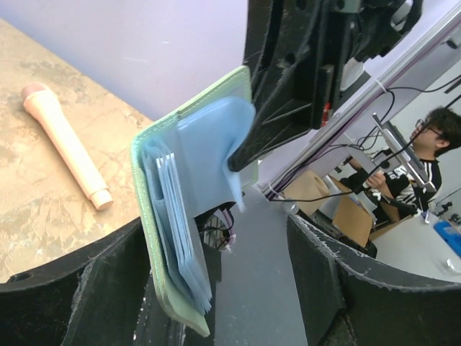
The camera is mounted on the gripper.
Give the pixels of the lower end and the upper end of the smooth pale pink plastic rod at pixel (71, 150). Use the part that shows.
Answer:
(106, 207) and (29, 84)
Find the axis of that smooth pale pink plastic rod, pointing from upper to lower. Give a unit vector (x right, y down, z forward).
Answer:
[0.59, 0.78, -0.20]
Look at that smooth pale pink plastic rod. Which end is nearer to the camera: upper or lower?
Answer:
the lower end
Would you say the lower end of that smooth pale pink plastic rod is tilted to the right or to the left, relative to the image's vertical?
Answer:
to the right
